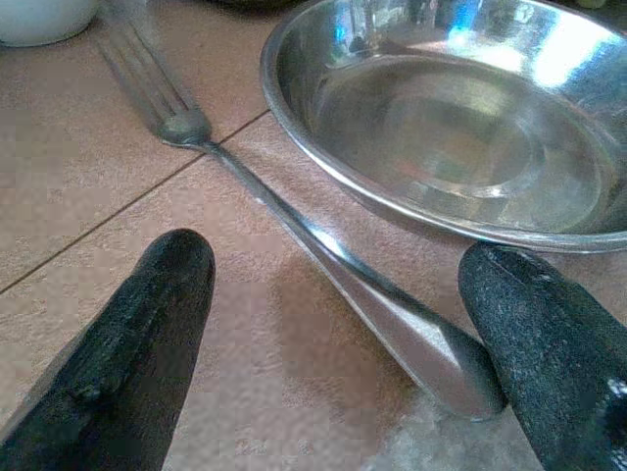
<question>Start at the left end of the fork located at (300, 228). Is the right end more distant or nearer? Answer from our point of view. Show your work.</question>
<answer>Ends: right (499, 411); left (90, 35)
Axis, left to right (right, down, forward): (0.64, 0.58, -0.50)
Result: Nearer</answer>
